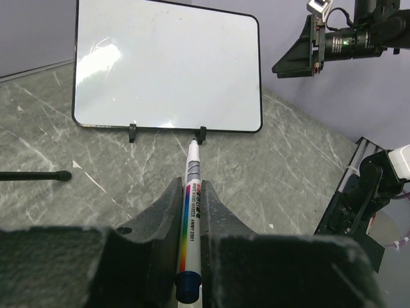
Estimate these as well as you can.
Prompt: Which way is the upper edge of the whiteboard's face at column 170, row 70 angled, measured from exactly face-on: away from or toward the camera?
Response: away from the camera

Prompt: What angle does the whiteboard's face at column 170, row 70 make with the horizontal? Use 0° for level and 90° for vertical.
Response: 36 degrees

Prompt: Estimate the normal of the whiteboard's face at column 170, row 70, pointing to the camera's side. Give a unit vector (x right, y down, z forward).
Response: [0.25, -0.08, -0.97]

